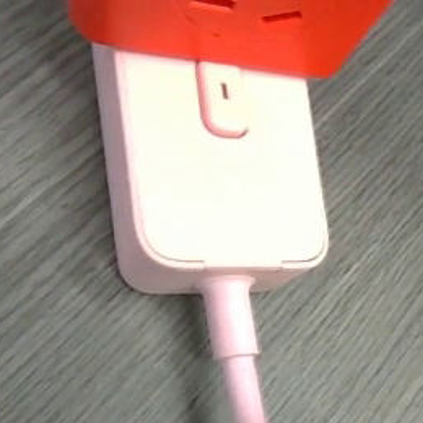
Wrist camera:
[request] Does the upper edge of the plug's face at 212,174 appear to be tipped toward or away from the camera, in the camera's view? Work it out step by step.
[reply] Normal (right, down, forward): [0.30, -0.34, -0.89]
Result: away from the camera
